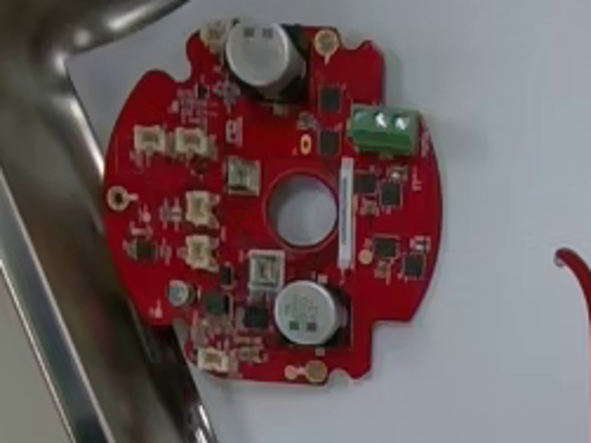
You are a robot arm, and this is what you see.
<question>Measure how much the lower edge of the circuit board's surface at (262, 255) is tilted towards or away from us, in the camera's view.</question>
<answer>6° towards us</answer>
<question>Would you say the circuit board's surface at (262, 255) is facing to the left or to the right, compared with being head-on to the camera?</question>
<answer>to the left</answer>
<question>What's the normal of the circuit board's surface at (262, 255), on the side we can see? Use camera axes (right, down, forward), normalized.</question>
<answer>x=-0.27, y=-0.13, z=-0.95</answer>
